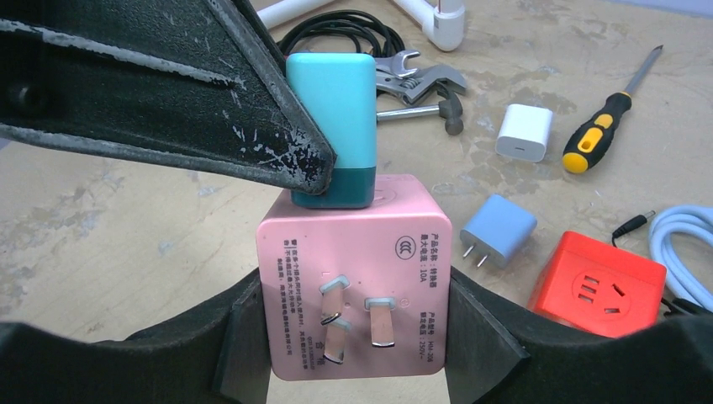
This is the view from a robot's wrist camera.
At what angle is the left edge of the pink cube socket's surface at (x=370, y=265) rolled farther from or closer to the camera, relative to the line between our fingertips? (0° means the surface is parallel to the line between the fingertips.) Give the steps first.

Normal (right, down, forward): [0.04, 0.16, -0.99]
Line between the fingertips: [1.00, 0.00, -0.02]
Result: 3 degrees closer

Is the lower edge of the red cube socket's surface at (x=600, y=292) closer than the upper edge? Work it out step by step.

Normal (right, down, forward): [-0.20, -0.52, -0.83]
Result: yes

